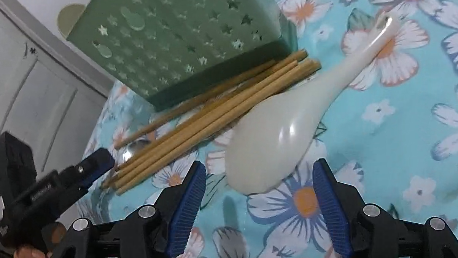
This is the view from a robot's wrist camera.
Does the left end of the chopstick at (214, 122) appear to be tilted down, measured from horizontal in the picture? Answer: yep
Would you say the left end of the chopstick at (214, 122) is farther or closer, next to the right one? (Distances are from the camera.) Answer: farther
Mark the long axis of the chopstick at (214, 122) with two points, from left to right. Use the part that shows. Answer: (114, 190) and (315, 56)
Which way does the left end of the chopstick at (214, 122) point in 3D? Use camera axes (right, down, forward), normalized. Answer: x=-0.78, y=0.49, z=0.38
